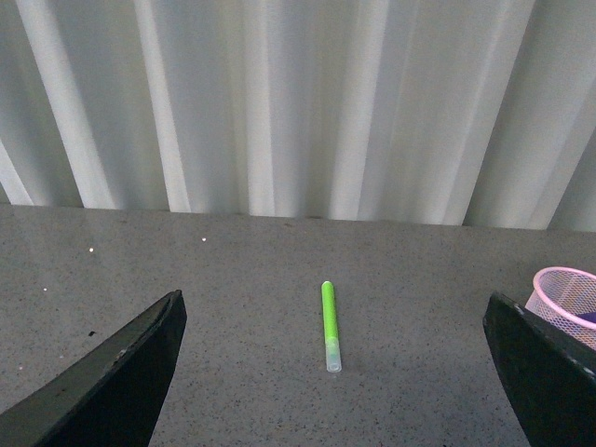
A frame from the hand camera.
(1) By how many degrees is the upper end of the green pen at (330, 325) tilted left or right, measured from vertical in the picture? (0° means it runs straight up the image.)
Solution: 5 deg left
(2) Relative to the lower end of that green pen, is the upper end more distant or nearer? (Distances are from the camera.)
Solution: more distant
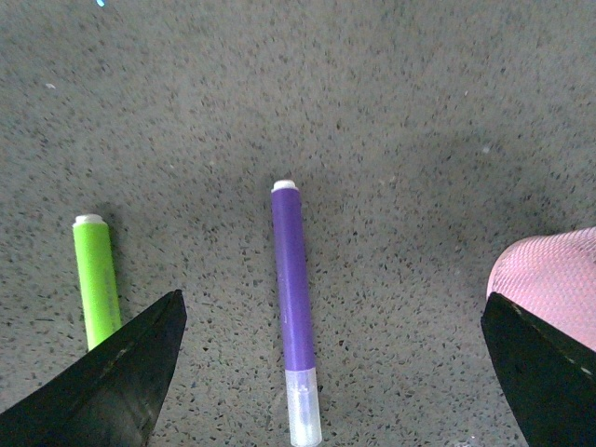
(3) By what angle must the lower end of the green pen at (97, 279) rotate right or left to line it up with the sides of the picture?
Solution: turn it 8 deg left
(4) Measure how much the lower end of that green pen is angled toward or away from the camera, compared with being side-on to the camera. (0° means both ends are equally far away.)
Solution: 8 deg toward the camera
